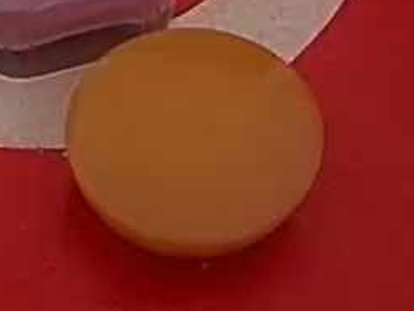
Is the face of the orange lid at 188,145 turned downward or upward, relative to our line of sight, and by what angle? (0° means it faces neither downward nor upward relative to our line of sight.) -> 25 deg upward
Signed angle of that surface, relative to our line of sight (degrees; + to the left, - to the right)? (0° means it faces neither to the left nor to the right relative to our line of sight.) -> -4
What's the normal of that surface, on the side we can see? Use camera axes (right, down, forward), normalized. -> x=0.07, y=-0.41, z=-0.91
